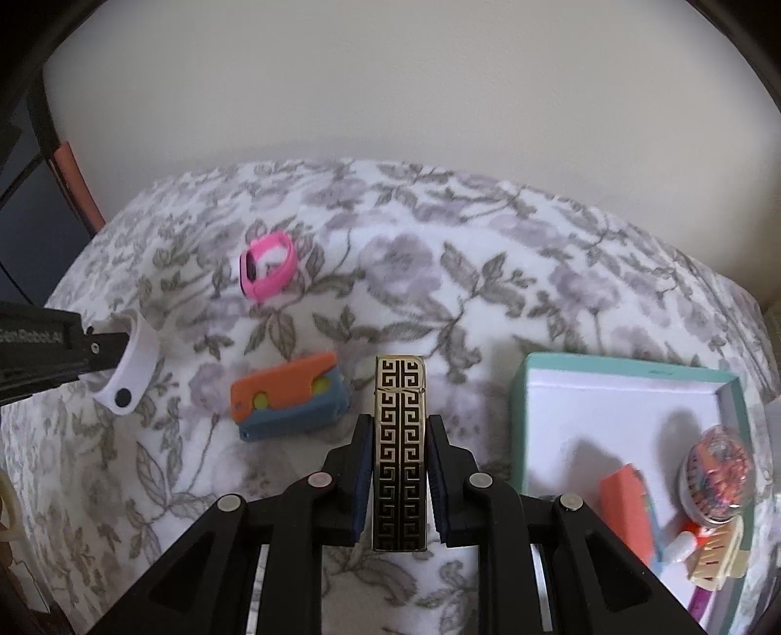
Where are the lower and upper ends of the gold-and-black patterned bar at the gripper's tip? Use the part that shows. [401, 551] and [399, 355]
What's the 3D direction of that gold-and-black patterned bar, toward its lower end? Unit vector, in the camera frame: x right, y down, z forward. x=0.00, y=0.84, z=-0.55
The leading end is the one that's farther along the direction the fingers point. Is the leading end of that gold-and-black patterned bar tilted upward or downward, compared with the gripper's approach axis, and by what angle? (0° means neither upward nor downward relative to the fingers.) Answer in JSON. {"direction": "up", "degrees": 47}
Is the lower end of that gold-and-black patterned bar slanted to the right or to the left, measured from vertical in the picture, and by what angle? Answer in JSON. {"direction": "right", "degrees": 1}
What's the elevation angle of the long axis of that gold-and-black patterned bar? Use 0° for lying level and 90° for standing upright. 3°.
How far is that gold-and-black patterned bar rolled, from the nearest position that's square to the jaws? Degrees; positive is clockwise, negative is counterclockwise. -1
